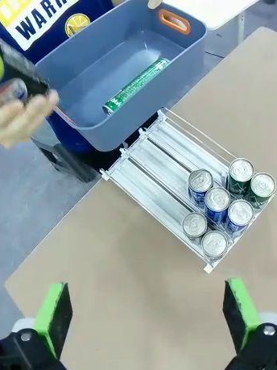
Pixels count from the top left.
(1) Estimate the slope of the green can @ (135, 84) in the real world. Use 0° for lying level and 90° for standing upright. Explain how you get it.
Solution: Ends: right (167, 58); left (104, 112)
Axis, left to right (right, down, forward): x=0.64, y=-0.71, z=0.31
Up: x=-0.23, y=-0.31, z=-0.92
Result: 12°
